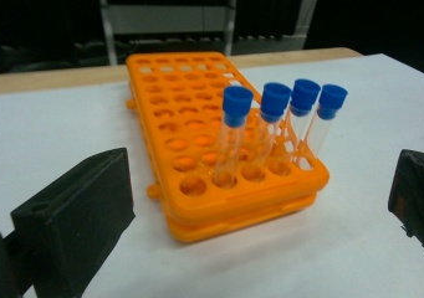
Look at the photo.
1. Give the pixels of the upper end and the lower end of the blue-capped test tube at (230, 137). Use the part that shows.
(238, 86) and (223, 188)
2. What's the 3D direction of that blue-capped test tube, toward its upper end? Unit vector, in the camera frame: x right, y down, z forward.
(0.06, -0.70, -0.71)
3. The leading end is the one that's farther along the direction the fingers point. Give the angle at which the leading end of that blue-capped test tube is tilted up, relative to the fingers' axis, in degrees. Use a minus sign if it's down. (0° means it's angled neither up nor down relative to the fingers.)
-63
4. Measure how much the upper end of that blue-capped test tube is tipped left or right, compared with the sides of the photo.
9 degrees right
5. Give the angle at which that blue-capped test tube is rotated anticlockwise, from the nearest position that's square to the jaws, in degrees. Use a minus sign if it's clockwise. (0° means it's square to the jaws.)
-8
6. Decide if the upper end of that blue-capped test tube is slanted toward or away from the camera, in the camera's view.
toward the camera
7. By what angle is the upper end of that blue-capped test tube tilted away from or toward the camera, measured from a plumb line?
5 degrees toward the camera
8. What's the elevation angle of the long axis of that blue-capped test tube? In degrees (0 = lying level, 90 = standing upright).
85 degrees
